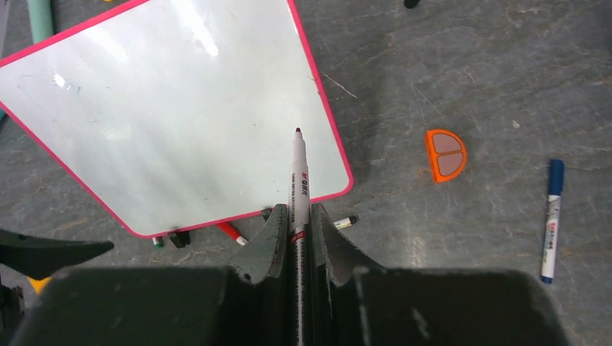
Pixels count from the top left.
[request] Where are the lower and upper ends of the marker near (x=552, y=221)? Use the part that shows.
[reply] (x=546, y=283) and (x=558, y=159)
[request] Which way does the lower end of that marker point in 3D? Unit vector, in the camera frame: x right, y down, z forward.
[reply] [-0.16, 0.98, -0.09]
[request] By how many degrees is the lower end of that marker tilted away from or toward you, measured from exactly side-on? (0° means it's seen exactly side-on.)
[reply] 3° toward me.
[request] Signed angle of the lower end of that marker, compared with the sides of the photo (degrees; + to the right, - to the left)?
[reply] -5
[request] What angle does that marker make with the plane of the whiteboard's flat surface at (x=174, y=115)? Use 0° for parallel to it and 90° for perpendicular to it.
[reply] 44°.
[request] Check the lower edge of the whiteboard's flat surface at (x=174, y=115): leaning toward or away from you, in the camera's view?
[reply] Away from me.
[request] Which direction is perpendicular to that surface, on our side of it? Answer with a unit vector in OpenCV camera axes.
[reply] [-0.05, 0.62, -0.78]
